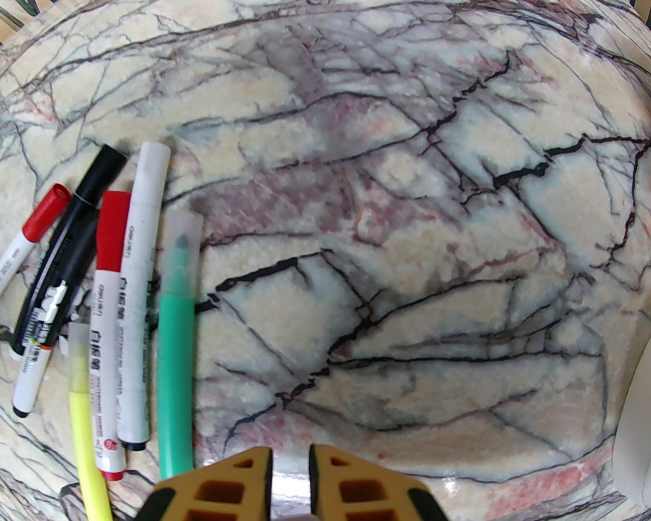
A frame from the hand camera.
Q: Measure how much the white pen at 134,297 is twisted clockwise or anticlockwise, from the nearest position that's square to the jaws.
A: Clockwise by 4 degrees
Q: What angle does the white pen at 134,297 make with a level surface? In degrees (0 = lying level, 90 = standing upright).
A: 0 degrees
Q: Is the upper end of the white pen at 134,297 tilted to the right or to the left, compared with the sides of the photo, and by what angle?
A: To the right by 4 degrees
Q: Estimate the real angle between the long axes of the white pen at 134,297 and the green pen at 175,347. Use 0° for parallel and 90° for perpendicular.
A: 1 degree
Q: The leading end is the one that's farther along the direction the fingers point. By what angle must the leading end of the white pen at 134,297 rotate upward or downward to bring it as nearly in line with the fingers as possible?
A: Turn it downward by 54 degrees
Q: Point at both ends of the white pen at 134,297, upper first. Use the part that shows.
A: 156,142 and 135,450
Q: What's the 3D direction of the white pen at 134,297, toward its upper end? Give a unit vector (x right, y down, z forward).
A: [0.03, -0.99, 0.16]
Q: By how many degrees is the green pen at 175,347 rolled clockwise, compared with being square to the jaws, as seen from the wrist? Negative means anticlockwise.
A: 3
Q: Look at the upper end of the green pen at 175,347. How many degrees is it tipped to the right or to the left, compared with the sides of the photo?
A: To the right by 1 degree
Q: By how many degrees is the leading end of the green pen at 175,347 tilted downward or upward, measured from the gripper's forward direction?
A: Upward by 54 degrees
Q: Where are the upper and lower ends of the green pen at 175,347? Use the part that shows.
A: 185,210 and 179,480
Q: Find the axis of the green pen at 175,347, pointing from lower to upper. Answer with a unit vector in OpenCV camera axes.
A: [0.02, -0.99, 0.17]
